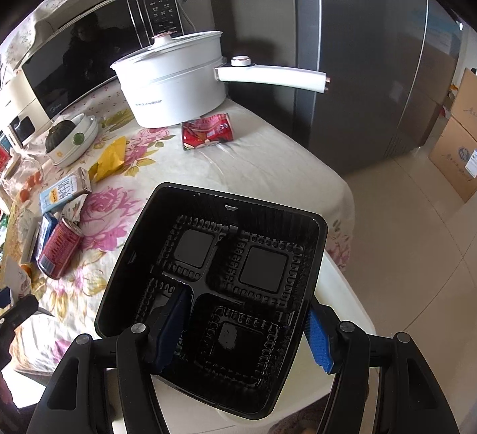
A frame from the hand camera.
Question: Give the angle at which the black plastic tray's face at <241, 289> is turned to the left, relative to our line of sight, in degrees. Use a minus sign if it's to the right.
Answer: 6

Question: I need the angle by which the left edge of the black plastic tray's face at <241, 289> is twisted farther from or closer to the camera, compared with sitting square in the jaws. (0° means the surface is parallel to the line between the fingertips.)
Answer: Farther from the camera by 5 degrees

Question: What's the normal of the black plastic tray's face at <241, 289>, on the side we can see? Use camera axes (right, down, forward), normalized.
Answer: x=-0.11, y=-0.49, z=-0.87

